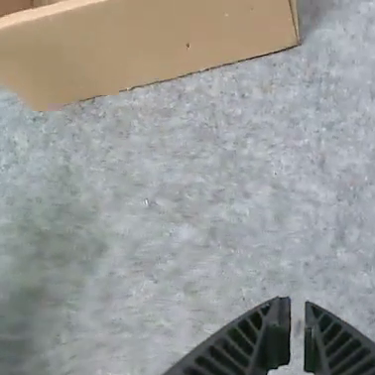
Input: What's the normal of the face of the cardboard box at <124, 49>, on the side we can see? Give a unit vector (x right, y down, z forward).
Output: (0.08, 0.87, -0.49)
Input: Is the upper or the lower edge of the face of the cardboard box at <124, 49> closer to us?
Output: The upper edge
